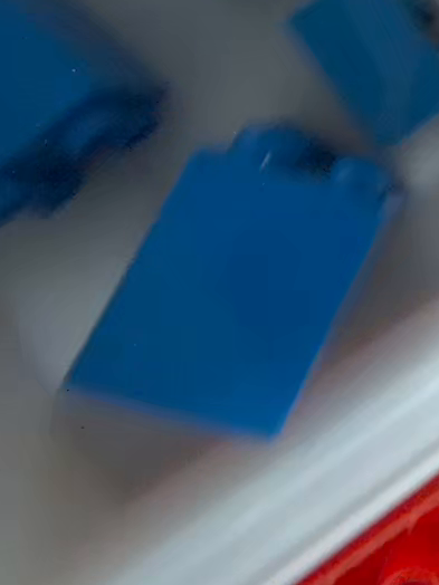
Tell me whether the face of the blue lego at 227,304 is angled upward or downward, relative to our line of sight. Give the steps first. Normal (right, down, forward): [-0.26, 0.16, -0.95]
Result: Downward.
